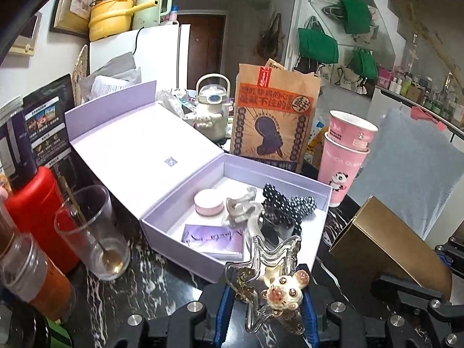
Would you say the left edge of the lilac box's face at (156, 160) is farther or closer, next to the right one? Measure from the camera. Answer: Closer.
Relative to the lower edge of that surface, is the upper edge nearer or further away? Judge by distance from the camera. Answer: Further away.
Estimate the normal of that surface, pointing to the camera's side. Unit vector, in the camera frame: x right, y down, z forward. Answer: x=0.39, y=-0.65, z=-0.66
